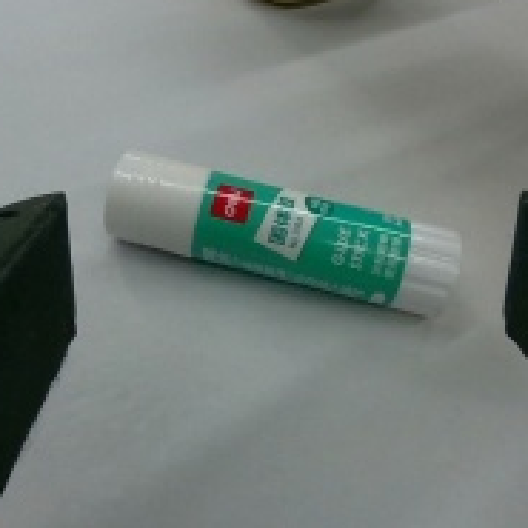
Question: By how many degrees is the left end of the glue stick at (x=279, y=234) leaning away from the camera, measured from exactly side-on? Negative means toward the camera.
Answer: -1

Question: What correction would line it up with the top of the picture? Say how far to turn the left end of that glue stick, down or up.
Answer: Turn it 15 degrees down.

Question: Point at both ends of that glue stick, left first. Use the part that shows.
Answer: (x=110, y=190) and (x=456, y=279)

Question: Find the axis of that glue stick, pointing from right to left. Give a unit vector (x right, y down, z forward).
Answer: (-0.97, -0.25, 0.00)

